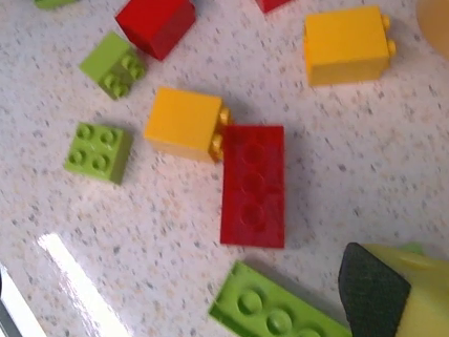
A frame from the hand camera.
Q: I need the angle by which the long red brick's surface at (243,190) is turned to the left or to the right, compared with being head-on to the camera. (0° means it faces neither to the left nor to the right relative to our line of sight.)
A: to the left by 5°
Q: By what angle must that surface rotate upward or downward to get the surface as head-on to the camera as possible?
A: turn it downward by 10°
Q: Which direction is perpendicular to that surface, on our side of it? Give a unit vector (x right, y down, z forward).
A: [-0.12, -0.23, -0.97]
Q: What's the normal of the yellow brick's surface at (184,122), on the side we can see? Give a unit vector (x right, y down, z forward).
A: [-0.13, -0.22, -0.97]
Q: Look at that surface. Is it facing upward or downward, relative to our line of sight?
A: upward
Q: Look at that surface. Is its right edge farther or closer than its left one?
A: closer
